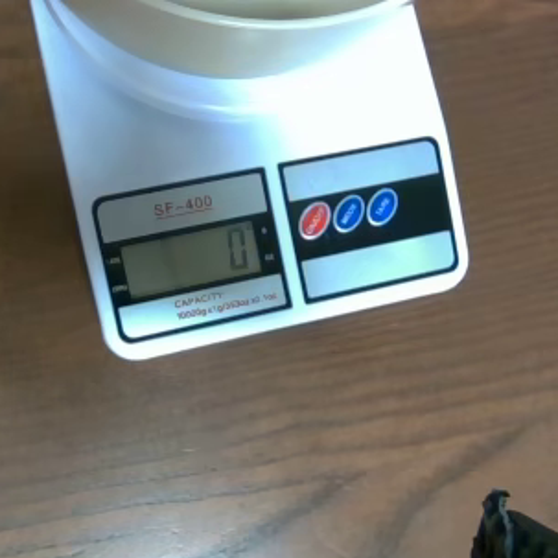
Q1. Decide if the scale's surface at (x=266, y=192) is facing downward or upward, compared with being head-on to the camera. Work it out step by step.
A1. Normal (right, down, forward): (0.28, -0.08, -0.96)
Result: up

